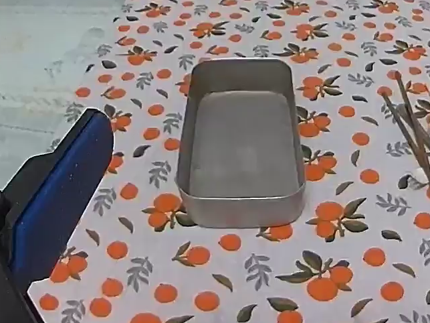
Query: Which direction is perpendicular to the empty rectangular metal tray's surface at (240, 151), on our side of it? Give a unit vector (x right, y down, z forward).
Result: (-0.09, -0.61, -0.79)
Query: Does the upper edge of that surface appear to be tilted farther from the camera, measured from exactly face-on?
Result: Yes
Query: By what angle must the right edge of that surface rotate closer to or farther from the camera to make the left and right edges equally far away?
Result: Turn it farther from the camera by 4 degrees
